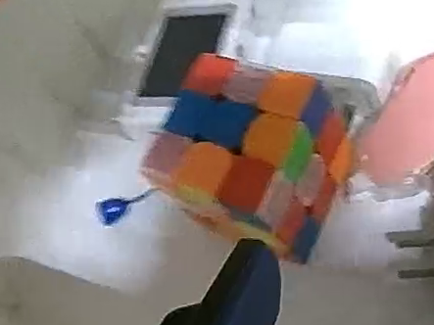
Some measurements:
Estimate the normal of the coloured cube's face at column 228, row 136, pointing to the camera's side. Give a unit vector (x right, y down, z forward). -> [-0.40, -0.45, -0.80]
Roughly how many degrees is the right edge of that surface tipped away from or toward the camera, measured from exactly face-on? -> toward by 26°
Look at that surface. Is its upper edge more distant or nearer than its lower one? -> more distant
